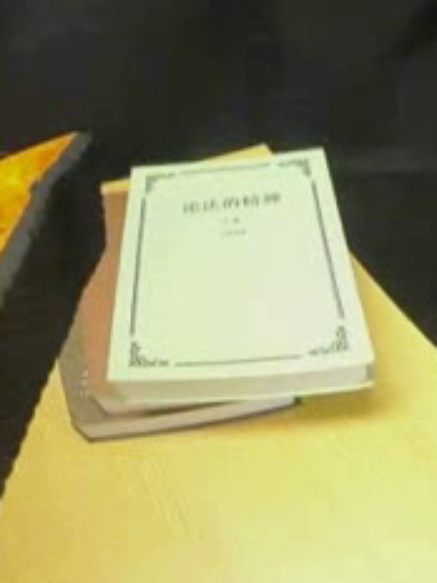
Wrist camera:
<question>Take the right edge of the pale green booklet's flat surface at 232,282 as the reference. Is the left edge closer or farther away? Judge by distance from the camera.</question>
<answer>farther away</answer>
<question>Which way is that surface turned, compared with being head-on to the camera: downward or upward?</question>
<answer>up</answer>
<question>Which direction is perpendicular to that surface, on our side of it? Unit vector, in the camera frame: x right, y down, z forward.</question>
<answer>(-0.24, -0.59, -0.77)</answer>
